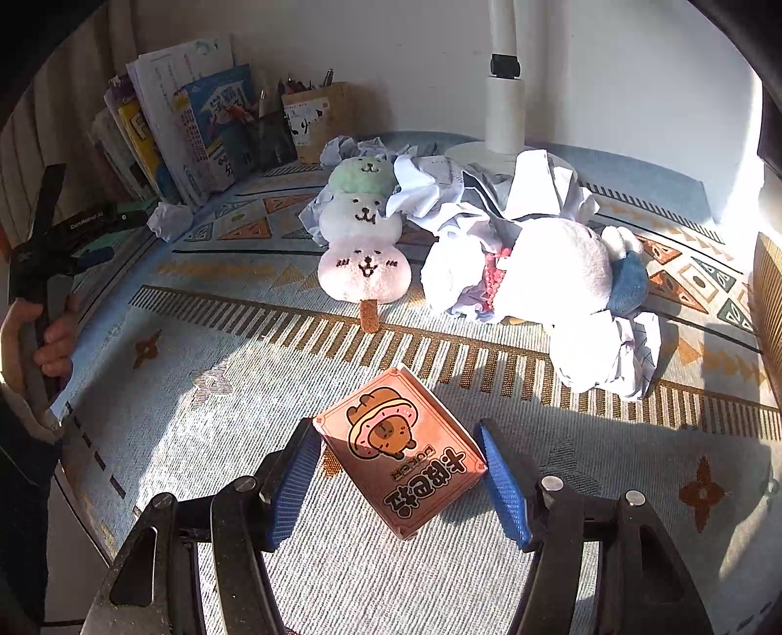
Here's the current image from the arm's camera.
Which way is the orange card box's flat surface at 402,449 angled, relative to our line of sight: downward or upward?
up

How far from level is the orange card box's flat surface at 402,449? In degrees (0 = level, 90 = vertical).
7°

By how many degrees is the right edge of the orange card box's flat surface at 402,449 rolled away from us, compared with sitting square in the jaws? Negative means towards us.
-1

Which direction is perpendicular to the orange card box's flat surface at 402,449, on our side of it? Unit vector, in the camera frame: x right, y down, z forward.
x=-0.02, y=-0.64, z=-0.77

